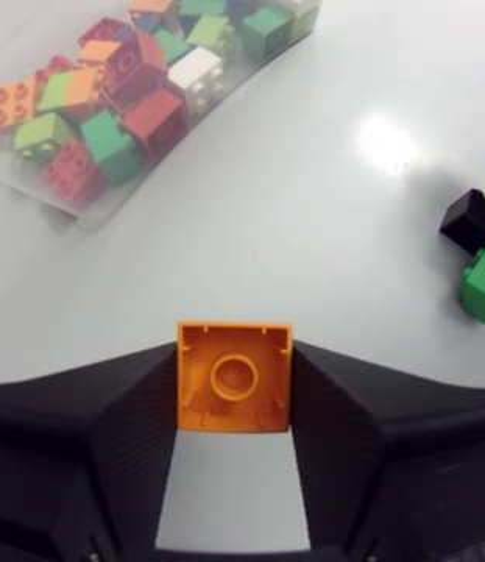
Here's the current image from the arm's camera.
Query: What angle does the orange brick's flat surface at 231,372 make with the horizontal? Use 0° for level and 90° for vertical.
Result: 5°
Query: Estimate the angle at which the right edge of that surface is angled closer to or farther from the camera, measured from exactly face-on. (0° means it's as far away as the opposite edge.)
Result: closer by 4°
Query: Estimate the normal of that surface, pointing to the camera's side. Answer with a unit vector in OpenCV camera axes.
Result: (-0.03, -0.08, -1.00)
